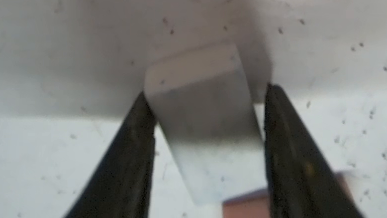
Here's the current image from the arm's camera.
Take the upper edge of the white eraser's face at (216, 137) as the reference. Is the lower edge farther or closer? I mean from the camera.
Farther.

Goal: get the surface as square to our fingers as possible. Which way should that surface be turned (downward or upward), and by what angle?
Turn it down by 7 degrees.

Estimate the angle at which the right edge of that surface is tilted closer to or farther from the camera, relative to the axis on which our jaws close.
Farther by 8 degrees.

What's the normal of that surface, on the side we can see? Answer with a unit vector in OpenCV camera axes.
x=0.11, y=0.75, z=-0.66

